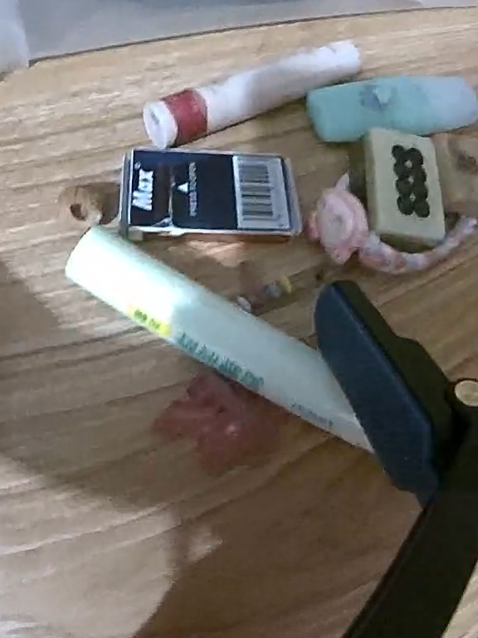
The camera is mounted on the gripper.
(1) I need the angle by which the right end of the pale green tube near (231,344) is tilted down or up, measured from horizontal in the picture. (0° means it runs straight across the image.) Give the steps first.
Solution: Ends: right (388,433); left (76,243)
Result: Down by 31°
